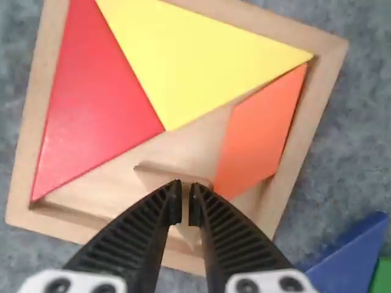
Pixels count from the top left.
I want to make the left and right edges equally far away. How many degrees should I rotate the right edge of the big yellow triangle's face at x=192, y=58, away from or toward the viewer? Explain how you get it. Normal (right, down, forward): (-0.01, 0.19, -0.98)
Result: Turn it 1° away from the viewer
